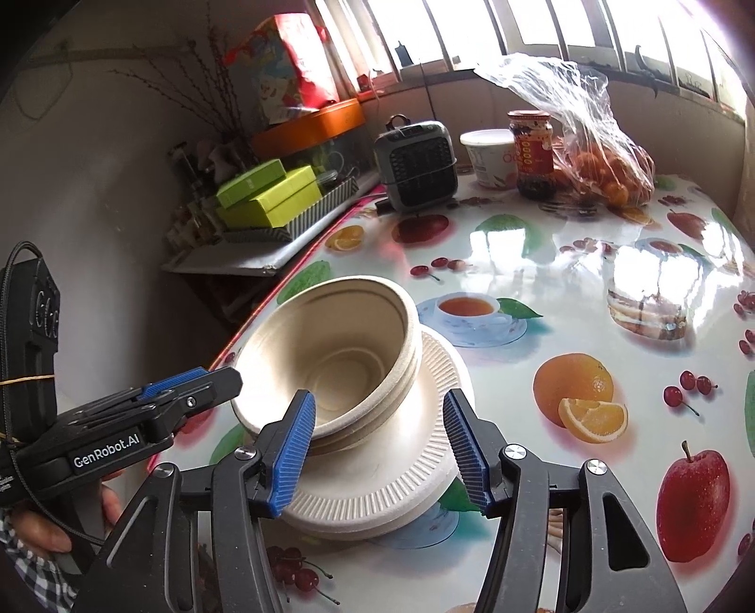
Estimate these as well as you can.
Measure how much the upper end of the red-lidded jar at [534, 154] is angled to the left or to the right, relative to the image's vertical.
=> To the left by 7 deg
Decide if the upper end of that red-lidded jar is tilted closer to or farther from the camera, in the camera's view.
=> Closer to the camera
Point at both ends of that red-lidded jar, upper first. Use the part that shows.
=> [528, 110] and [538, 200]
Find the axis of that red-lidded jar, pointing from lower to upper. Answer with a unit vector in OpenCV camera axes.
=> [-0.30, -0.73, -0.61]
